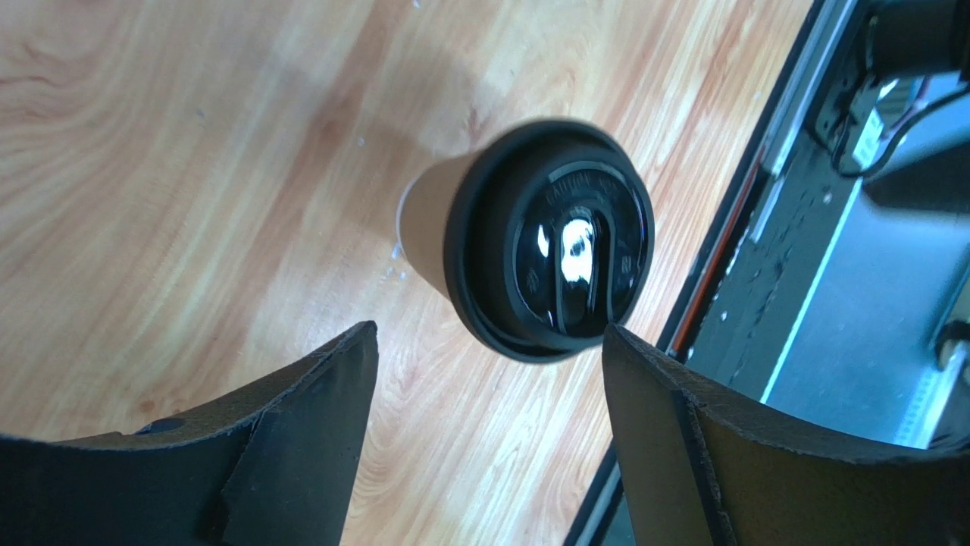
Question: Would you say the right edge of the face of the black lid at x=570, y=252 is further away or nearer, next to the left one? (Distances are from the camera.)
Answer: further away

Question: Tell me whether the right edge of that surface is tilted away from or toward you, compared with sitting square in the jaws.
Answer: away

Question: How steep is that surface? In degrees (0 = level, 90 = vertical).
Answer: 2 degrees

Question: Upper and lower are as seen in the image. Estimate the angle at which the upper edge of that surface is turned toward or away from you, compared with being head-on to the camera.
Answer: 11 degrees toward

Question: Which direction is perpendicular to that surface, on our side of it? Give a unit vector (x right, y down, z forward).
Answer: x=0.52, y=0.18, z=-0.84

